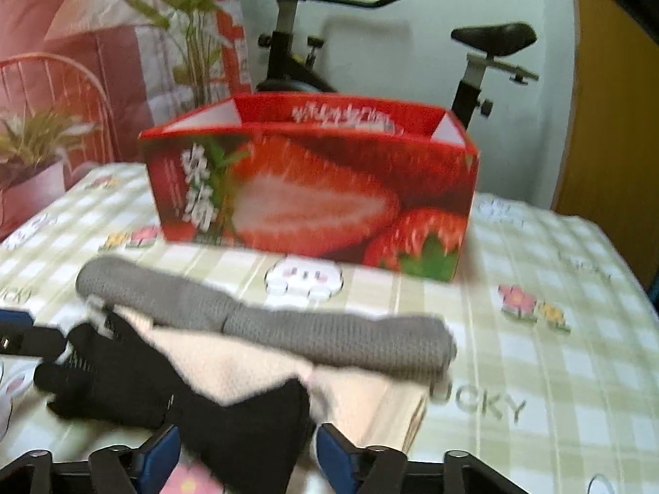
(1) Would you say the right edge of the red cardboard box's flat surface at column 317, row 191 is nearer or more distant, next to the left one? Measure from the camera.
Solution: Nearer.
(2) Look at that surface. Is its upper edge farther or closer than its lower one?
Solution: Closer.
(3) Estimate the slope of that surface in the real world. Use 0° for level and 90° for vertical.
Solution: 90 degrees.
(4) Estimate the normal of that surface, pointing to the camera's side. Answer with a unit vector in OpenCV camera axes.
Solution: (-0.22, 0.50, -0.84)
